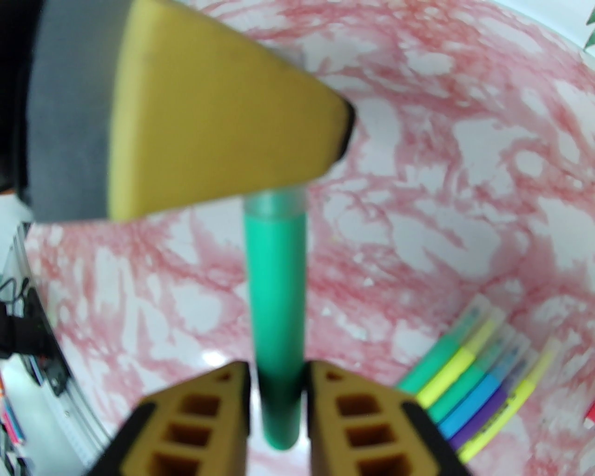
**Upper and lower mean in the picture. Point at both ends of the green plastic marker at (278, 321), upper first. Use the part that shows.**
(275, 186) and (281, 449)

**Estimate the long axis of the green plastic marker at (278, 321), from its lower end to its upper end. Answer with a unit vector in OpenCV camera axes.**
x=0.00, y=-0.97, z=-0.26

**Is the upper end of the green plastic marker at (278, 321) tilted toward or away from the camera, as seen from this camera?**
Toward.

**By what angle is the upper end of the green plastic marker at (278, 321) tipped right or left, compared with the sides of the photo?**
1° left.

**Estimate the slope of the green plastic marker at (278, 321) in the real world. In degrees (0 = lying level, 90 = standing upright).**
29°.

